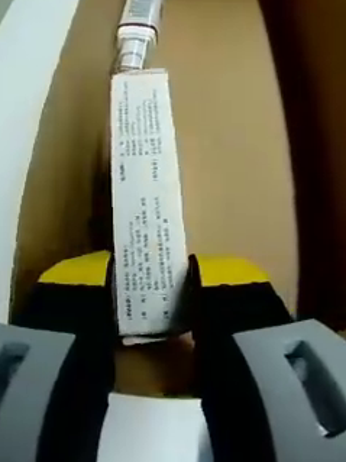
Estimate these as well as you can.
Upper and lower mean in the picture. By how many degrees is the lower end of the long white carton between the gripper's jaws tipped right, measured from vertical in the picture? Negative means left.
4

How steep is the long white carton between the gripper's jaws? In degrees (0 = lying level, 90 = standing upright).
0°

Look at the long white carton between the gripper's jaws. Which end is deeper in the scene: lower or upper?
the upper end

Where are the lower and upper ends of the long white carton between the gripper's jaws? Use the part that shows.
(156, 334) and (137, 71)

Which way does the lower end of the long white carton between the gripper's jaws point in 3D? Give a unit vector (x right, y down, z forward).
x=0.10, y=0.98, z=-0.16

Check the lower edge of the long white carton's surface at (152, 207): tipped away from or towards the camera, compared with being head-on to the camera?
towards the camera

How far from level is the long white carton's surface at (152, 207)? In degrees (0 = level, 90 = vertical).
2°

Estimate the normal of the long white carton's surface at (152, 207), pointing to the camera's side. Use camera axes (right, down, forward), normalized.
x=0.04, y=-0.17, z=-0.99

